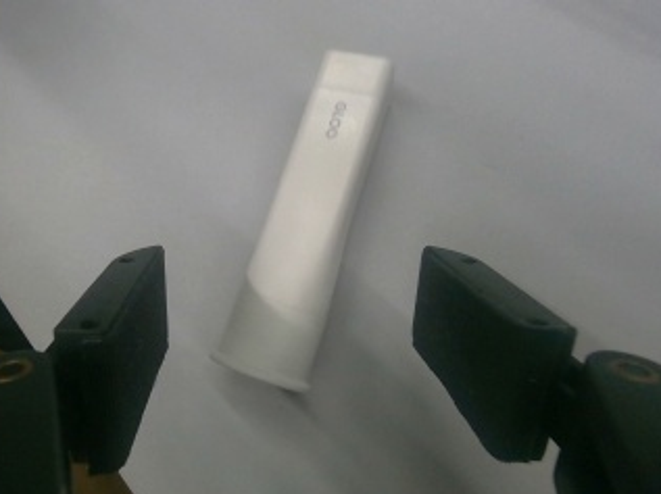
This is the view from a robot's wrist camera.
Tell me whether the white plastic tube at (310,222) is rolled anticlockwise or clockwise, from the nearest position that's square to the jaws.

Clockwise

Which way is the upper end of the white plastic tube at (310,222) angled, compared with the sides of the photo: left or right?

Right

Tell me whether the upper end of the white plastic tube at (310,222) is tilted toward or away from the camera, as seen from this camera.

Away from the camera

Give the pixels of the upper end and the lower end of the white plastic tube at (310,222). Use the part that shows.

(365,55) and (258,378)

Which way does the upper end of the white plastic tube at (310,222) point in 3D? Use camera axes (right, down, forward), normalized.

(0.29, -0.93, 0.21)

